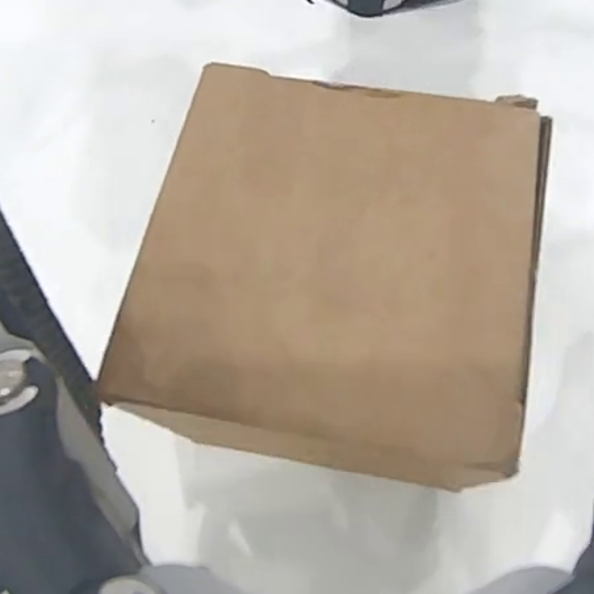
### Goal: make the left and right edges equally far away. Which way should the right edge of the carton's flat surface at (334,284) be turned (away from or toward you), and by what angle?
Turn it away from me by 4 degrees.

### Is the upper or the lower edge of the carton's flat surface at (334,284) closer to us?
The lower edge.

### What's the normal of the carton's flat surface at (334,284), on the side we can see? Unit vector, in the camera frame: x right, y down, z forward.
[-0.11, -0.29, -0.95]

